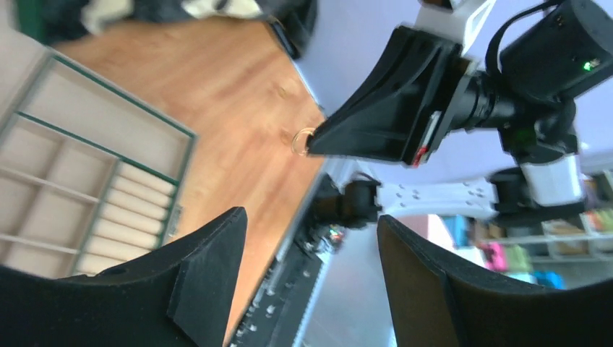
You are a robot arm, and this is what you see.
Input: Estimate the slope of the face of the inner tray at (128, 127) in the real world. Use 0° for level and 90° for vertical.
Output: 2 degrees
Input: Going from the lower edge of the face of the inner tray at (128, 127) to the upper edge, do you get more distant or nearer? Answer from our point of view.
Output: more distant
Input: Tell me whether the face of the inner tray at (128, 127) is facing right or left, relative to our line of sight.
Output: right
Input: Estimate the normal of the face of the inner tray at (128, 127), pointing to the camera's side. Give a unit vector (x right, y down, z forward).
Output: (0.80, -0.20, -0.56)
